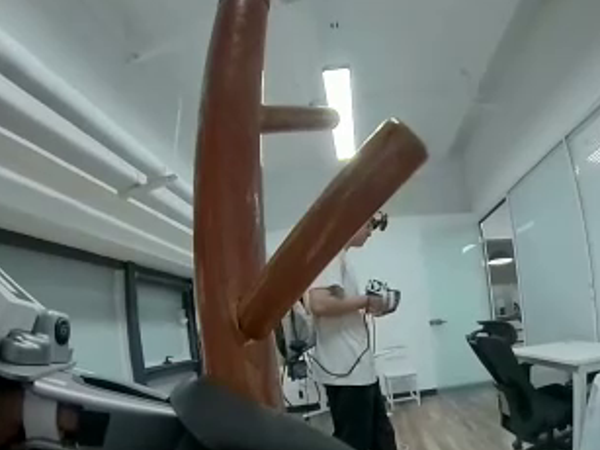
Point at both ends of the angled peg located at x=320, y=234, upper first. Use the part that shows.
x=413, y=131 and x=239, y=340
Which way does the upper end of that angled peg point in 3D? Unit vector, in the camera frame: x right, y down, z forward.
[0.58, -0.75, -0.32]
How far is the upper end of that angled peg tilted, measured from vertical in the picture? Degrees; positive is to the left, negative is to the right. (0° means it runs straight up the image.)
-40
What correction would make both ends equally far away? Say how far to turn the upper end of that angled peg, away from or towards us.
Turn it 21 deg away from us.
